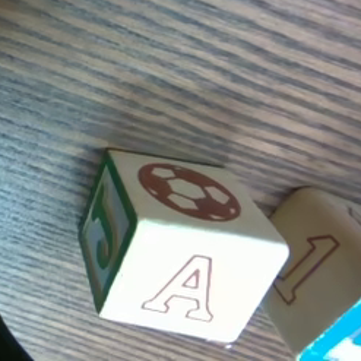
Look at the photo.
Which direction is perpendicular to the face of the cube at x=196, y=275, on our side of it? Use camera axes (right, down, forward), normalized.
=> (0.32, 0.51, -0.80)
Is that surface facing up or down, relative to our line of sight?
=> Down.
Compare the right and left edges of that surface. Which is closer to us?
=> The left edge.
